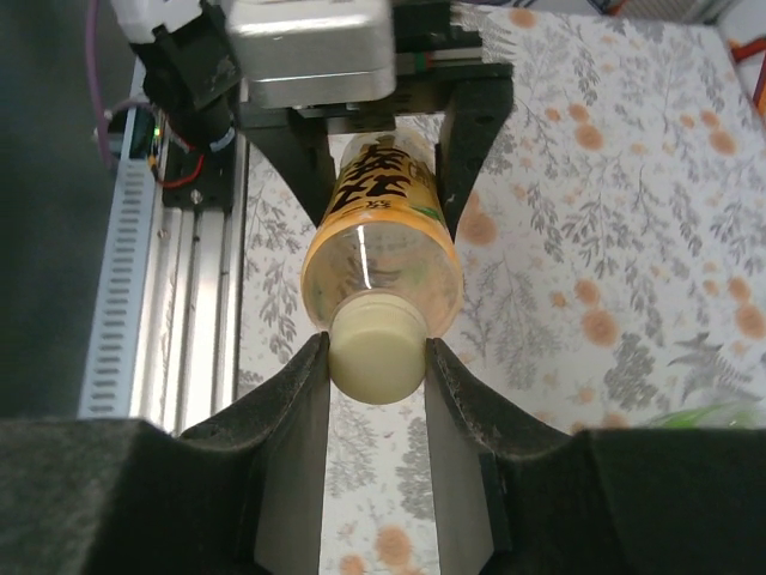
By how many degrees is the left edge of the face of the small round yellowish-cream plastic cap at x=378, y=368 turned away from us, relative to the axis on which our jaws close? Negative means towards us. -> -2
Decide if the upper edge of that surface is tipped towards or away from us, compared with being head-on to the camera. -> Towards us.
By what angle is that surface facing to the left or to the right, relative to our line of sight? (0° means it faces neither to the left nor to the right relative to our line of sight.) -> To the right by 2°.
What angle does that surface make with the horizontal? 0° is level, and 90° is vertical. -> 45°.
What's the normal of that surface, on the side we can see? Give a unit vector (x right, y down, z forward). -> (0.03, 0.40, -0.92)
